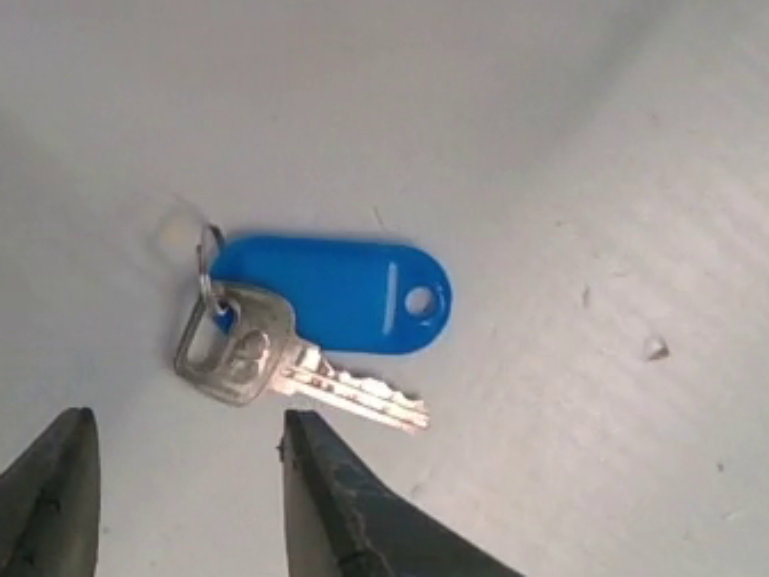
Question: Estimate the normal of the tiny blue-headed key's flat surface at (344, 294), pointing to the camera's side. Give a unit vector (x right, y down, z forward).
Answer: (0.16, 0.09, -0.98)

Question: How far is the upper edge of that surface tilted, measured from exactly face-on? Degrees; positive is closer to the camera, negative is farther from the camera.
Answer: 6

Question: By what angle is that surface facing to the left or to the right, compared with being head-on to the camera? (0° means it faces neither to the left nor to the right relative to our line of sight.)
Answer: to the right by 7 degrees

